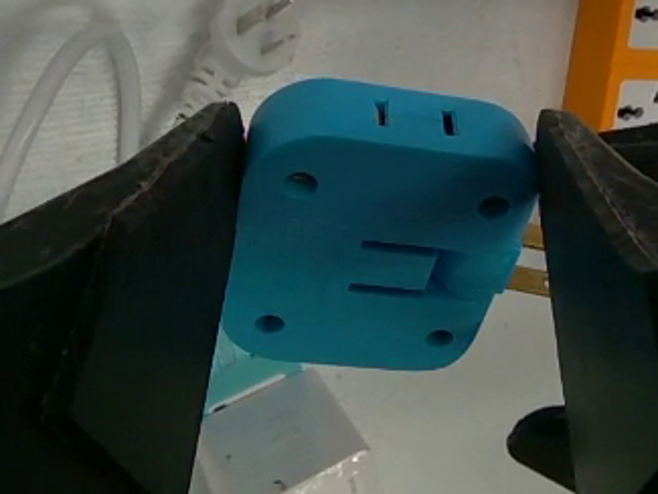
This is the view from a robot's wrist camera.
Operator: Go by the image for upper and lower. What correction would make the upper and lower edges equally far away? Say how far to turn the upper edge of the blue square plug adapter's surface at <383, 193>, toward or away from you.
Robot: Turn it away from me by 45°
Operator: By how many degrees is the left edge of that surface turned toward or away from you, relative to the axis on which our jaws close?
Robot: Toward me by 4°
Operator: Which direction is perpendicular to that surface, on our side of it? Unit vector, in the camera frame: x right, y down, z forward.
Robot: x=-0.02, y=0.75, z=-0.66
